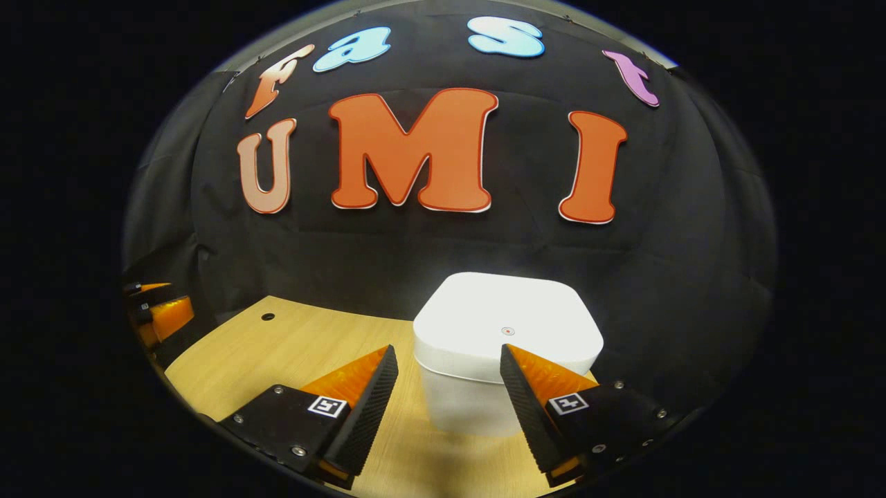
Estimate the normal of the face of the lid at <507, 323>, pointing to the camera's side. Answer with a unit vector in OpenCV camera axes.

(0.05, -0.96, -0.27)

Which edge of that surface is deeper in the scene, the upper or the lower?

upper

